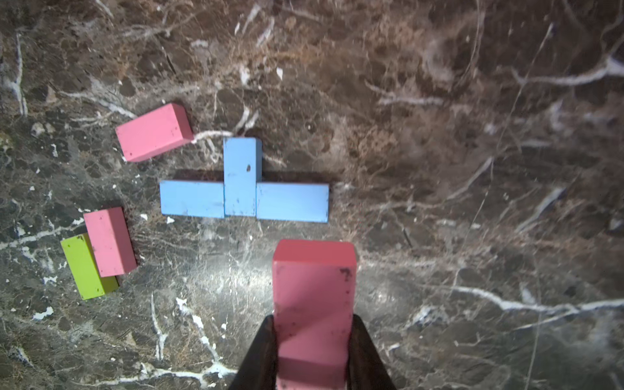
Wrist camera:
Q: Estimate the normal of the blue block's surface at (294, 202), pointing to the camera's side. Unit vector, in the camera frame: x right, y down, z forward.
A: (-0.13, 0.11, -0.99)
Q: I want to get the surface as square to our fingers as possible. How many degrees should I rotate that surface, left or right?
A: Turn it right by 8°.
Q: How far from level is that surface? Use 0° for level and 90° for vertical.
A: 0°.
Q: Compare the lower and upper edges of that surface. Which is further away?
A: Lower.
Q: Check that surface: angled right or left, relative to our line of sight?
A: Left.
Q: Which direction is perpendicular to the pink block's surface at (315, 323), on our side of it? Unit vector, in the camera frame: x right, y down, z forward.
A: (-0.08, 0.27, -0.96)
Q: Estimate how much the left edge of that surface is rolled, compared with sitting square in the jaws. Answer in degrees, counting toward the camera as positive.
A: -5
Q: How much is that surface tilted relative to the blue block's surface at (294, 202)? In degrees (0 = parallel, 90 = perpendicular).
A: 10°.
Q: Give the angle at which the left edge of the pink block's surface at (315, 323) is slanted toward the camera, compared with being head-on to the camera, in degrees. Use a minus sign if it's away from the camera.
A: -5
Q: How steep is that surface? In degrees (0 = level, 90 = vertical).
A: 9°.
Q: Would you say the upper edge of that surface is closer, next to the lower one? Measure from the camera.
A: Yes.
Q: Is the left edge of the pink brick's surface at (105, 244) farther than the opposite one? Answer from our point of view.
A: Yes.
